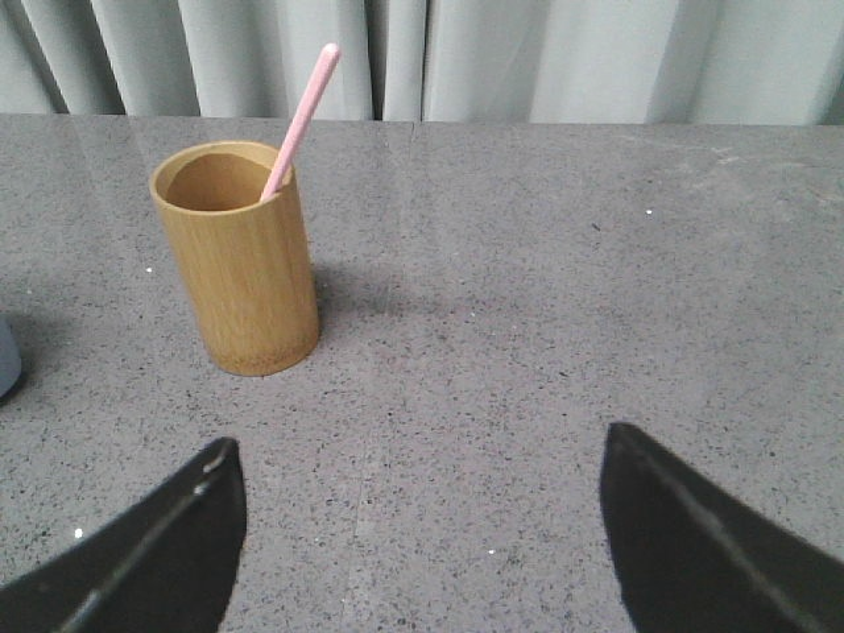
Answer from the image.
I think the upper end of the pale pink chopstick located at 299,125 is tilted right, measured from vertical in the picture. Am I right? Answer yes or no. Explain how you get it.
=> Ends: upper 334,43; lower 265,202
Result: Yes
